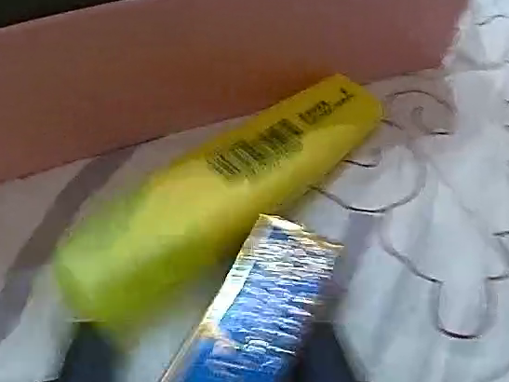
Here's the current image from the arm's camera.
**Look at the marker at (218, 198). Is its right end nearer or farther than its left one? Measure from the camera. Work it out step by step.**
Ends: right (369, 88); left (67, 307)
Axis, left to right (right, down, forward): (0.68, -0.51, 0.54)
Result: Farther.

